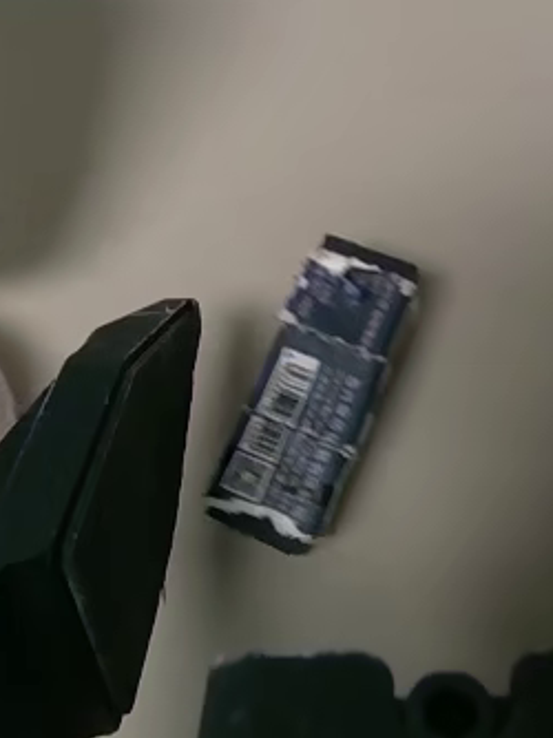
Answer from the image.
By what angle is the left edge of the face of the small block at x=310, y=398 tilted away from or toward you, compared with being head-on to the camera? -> away from me by 4°
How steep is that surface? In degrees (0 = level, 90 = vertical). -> 2°
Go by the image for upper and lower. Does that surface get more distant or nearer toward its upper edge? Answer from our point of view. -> more distant
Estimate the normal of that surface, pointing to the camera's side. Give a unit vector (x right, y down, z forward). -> x=-0.11, y=-0.21, z=-0.97
